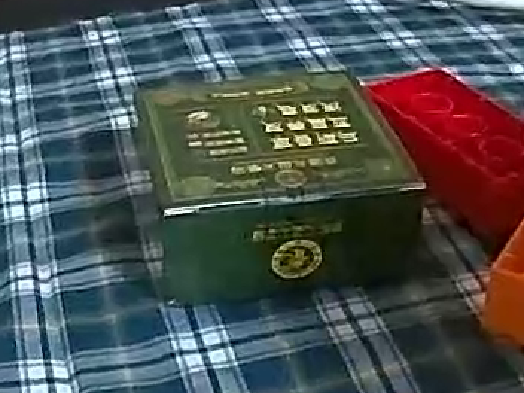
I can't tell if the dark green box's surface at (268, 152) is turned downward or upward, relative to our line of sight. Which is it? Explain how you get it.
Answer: Normal (right, down, forward): [0.01, -0.82, -0.57]
Result: Up.
